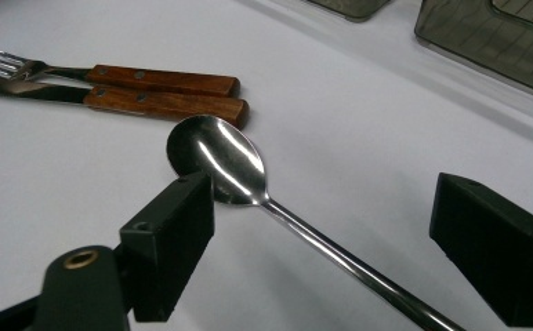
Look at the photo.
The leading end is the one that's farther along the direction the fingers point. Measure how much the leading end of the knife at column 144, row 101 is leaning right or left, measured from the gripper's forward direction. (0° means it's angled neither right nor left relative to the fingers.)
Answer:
left by 75°
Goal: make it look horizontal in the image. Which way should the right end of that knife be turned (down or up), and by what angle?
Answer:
turn it up by 5°
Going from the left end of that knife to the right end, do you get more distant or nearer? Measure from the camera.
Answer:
nearer
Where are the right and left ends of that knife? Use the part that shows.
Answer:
column 248, row 111 and column 0, row 89
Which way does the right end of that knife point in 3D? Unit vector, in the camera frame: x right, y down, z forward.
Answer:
[0.94, 0.13, -0.31]
